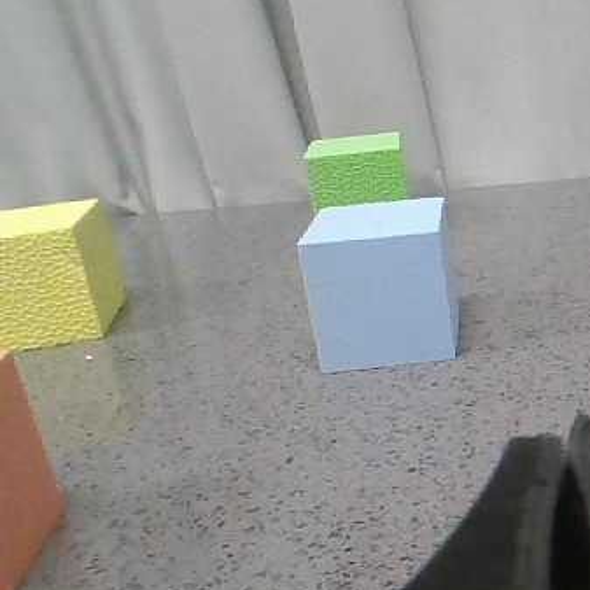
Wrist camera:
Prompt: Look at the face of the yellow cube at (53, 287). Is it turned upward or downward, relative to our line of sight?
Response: Down.

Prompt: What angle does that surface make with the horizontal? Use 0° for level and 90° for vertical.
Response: 90 degrees.

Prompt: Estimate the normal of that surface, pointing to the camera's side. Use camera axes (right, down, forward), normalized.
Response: (0.02, 0.33, -0.94)

